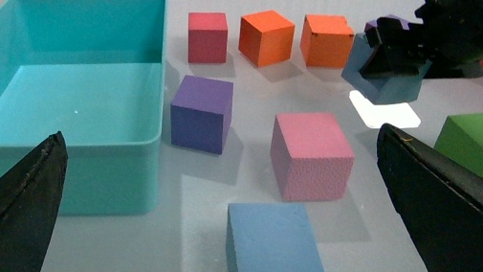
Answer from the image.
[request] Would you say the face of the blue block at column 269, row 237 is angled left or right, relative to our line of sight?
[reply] right
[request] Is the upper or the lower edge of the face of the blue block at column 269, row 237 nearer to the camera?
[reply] lower
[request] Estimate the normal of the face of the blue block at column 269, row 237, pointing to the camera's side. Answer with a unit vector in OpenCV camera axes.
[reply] (0.10, -0.72, -0.69)
